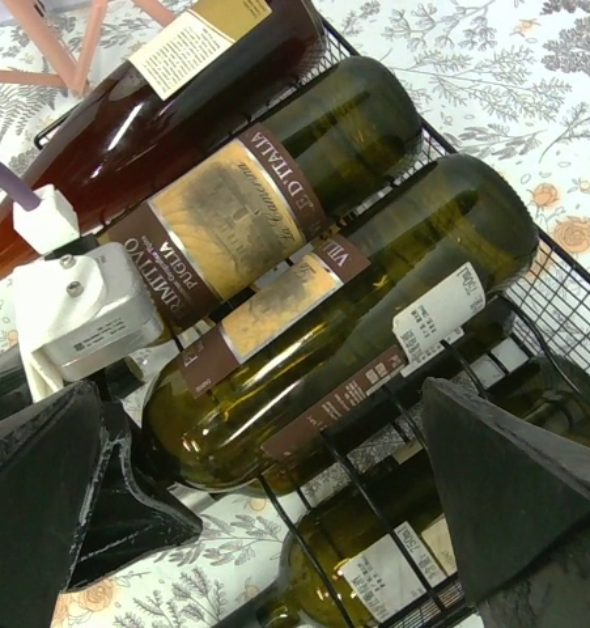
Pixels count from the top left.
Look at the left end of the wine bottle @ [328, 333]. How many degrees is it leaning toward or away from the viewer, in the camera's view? 4 degrees toward
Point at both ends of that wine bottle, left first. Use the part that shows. [158, 476] and [506, 183]
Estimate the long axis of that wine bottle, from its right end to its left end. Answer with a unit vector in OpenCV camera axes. x=-0.76, y=0.64, z=-0.04
